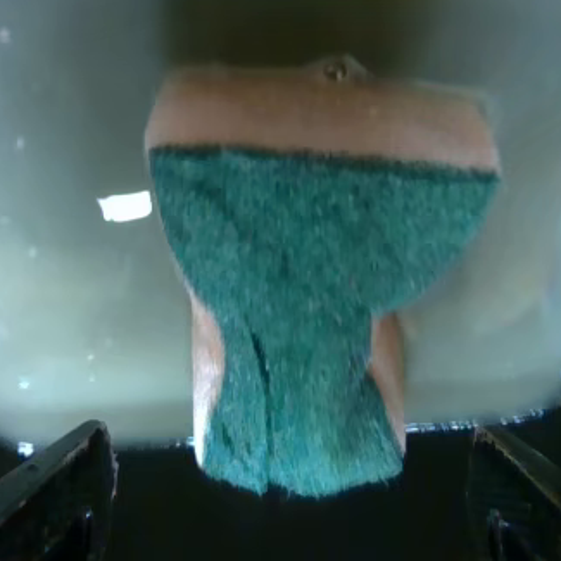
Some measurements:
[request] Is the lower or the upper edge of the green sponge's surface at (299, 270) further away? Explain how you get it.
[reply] Normal (right, down, forward): (-0.06, 0.62, -0.78)
Result: lower
